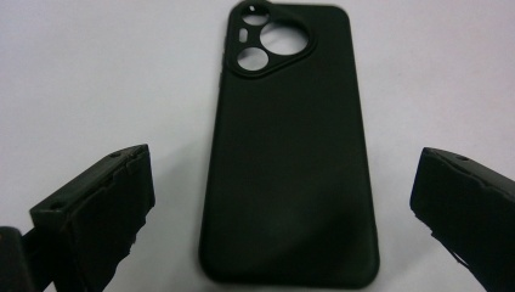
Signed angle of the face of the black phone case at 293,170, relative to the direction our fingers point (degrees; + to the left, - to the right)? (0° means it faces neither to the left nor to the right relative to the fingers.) -1
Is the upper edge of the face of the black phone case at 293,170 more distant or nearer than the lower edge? more distant
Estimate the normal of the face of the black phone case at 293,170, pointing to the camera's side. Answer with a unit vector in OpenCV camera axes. [0.01, -0.36, -0.93]
